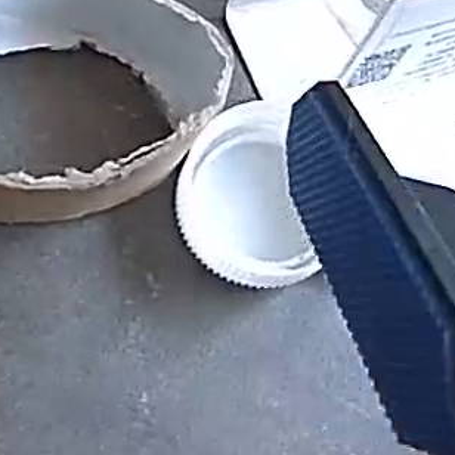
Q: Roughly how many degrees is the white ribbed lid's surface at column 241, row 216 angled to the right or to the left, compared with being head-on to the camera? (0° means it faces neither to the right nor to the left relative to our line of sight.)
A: to the right by 29°
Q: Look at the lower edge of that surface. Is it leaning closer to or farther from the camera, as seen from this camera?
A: closer to the camera
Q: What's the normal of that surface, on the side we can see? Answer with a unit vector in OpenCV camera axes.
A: [0.45, -0.30, -0.84]
